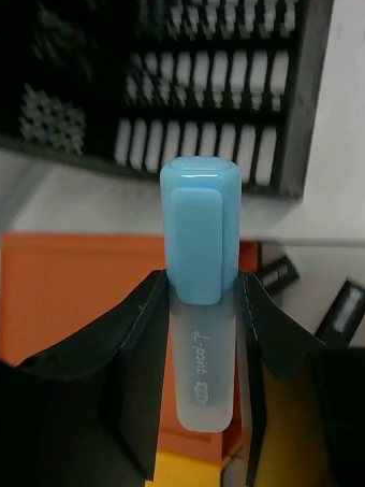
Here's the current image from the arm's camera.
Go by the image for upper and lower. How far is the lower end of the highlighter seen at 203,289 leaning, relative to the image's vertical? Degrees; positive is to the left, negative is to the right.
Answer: 0
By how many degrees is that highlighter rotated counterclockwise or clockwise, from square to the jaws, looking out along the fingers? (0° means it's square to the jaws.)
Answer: CW by 2°
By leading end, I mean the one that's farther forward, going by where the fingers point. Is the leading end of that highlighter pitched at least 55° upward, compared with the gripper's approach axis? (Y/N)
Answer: Y
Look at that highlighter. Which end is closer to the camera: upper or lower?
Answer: upper
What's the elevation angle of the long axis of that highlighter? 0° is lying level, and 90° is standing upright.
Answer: 27°
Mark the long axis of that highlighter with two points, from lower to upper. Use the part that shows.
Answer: 202,432 and 204,157
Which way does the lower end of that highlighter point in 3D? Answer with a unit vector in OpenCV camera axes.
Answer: x=0.02, y=0.87, z=0.50
